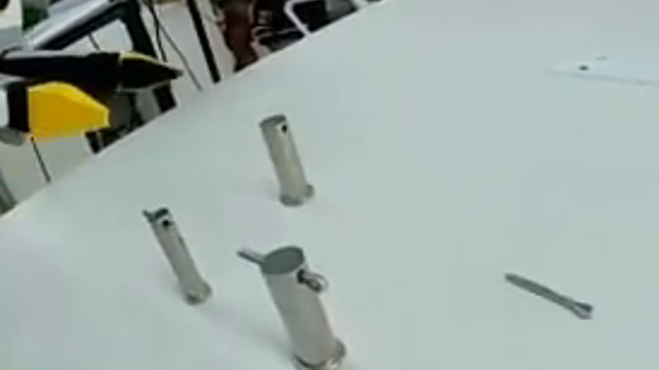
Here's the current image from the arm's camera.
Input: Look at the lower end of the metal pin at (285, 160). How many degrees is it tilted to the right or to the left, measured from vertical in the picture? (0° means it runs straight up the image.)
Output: 18° right
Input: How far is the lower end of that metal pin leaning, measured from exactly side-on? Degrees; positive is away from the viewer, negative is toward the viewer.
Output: 25
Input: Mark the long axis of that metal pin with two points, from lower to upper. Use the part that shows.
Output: (300, 205) and (271, 116)
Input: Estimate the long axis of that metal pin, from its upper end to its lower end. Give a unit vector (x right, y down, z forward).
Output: x=0.24, y=0.84, z=0.48
